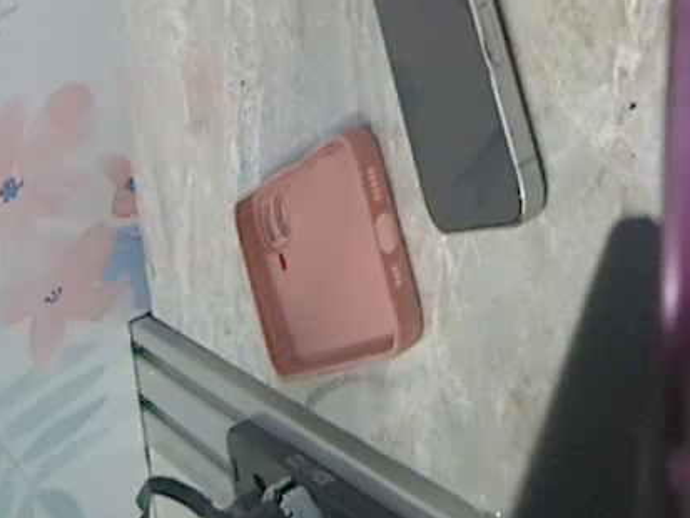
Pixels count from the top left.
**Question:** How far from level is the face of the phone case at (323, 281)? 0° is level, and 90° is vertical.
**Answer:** 3°

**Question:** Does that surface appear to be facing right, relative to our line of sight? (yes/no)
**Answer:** No

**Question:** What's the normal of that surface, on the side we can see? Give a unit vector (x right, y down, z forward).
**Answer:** x=-0.87, y=0.36, z=-0.34

